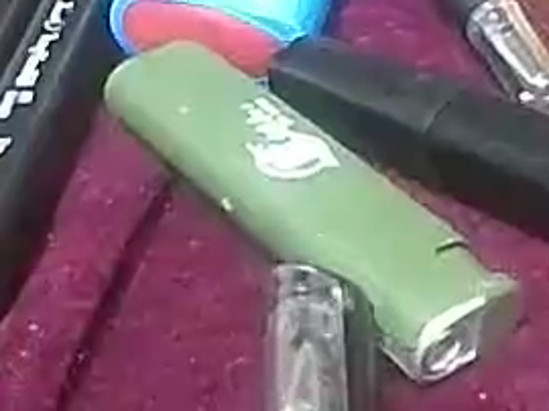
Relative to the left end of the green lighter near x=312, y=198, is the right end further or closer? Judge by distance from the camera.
Closer

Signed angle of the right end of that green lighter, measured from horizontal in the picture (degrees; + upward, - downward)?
-38

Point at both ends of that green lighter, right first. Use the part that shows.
x=495, y=344 and x=127, y=56

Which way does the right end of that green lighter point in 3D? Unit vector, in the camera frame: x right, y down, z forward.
x=0.60, y=0.49, z=-0.63

